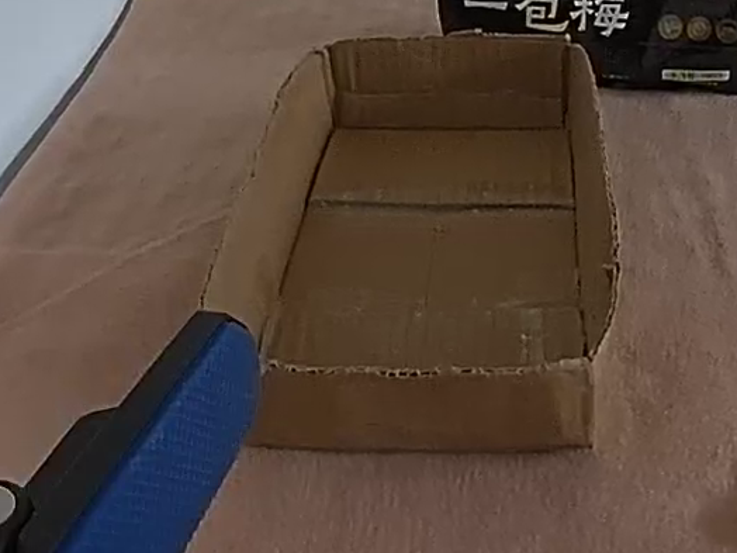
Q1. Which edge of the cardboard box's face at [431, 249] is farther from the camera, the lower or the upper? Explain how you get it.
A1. Normal (right, down, forward): x=-0.14, y=-0.72, z=-0.67
Result: Upper.

